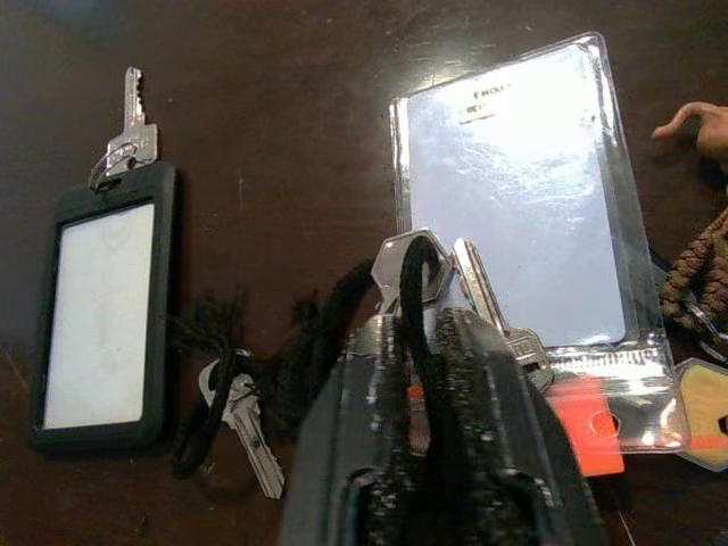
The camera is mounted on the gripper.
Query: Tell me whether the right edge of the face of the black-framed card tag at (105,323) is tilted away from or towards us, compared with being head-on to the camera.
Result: Towards us.
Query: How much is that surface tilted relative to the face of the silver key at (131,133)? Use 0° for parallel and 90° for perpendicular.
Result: 3 degrees.
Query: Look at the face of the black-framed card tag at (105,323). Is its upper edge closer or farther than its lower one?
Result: Farther.
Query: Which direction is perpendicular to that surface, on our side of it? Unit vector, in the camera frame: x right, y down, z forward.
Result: (-0.41, -0.22, -0.88)
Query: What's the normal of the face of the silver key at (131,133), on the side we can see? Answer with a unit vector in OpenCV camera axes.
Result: (-0.37, -0.25, -0.90)
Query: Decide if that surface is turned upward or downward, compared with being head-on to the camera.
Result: Upward.
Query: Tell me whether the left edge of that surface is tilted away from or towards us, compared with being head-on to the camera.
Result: Away from us.
